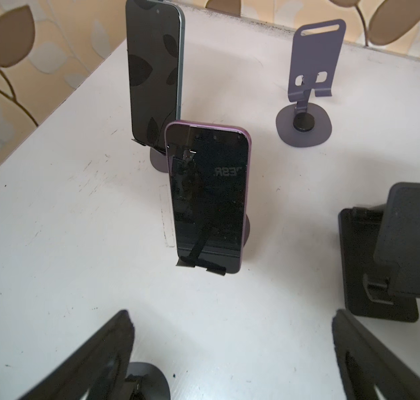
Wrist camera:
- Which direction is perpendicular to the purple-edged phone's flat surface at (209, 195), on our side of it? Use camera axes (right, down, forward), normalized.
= [-0.31, 0.51, -0.81]
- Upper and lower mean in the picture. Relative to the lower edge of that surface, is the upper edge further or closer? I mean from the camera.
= closer
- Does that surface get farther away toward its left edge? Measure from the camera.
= yes
